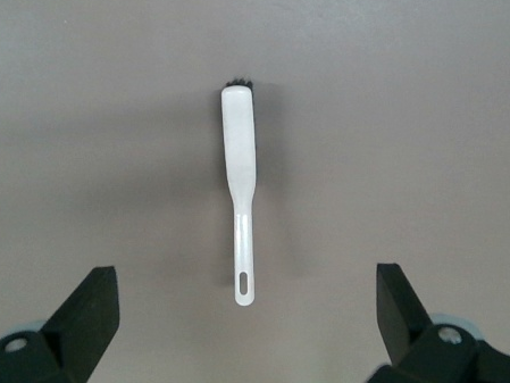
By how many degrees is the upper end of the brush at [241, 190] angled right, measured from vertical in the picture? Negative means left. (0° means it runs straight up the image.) -3
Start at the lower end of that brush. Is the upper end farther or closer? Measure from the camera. Closer.
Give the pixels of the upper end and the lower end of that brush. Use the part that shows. [237, 84] and [246, 305]
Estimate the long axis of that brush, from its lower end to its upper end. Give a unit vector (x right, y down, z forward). (-0.04, -0.96, -0.29)
